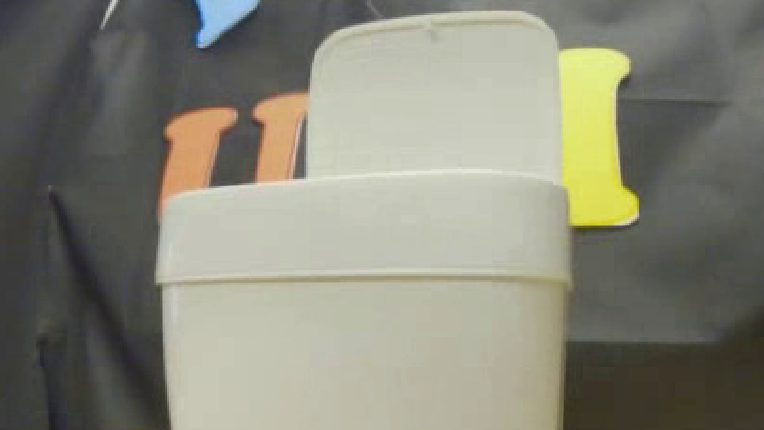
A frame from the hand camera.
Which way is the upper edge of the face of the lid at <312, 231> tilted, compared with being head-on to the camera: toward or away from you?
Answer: away
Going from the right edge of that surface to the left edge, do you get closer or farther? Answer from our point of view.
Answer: farther
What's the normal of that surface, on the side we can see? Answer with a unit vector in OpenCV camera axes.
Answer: x=-0.29, y=-0.19, z=-0.94
